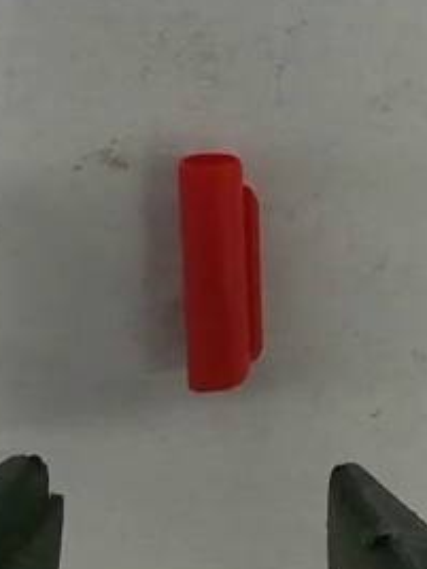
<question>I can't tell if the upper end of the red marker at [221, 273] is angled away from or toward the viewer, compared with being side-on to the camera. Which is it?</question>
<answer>Toward</answer>
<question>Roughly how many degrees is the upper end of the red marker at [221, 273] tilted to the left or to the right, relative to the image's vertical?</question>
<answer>Left by 3°</answer>
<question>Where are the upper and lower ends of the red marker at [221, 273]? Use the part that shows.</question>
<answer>[214, 153] and [227, 390]</answer>
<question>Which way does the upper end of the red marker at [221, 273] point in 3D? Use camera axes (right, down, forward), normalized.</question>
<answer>[-0.06, -0.95, -0.30]</answer>
